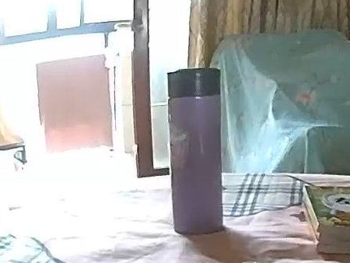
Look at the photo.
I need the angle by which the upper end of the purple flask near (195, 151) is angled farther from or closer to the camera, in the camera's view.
5° closer
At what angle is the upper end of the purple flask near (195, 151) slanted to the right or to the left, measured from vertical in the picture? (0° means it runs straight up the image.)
3° left
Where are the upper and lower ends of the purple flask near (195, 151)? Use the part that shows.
(191, 68) and (200, 234)
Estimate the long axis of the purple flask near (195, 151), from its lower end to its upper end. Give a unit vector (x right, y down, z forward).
(-0.07, -1.00, -0.04)
